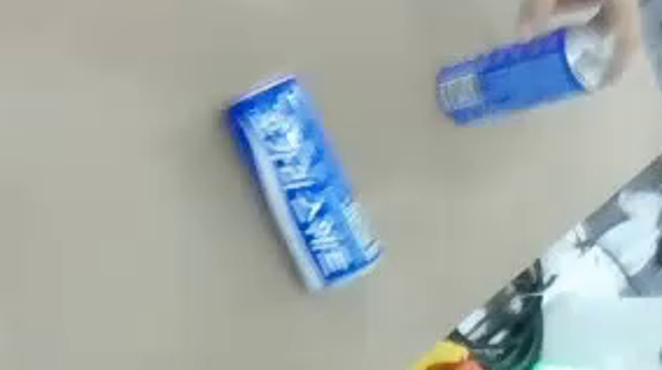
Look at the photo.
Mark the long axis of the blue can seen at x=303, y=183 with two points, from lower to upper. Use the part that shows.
x=344, y=280 and x=261, y=87
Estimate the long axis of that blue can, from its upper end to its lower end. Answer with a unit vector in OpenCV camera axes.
(0.38, 0.92, 0.10)
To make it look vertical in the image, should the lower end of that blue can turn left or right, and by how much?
Turn it left by 23 degrees
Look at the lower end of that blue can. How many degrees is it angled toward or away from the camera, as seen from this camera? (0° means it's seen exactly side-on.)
Away by 5 degrees
